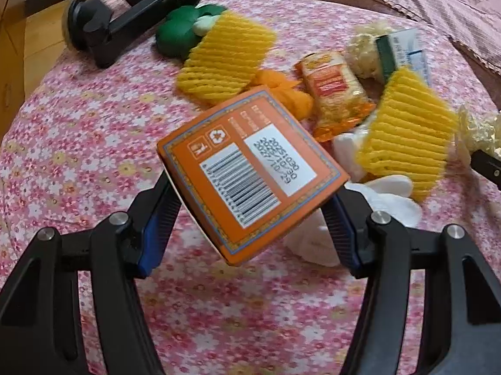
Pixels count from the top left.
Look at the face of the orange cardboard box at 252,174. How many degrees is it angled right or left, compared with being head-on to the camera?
0 degrees.
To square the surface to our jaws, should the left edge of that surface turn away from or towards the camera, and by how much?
0 degrees.
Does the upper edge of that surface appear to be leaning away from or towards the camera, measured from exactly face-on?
Away from the camera.
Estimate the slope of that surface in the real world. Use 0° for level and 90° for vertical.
10 degrees.
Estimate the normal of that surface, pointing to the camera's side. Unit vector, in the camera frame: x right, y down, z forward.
(0.00, -0.26, -0.97)
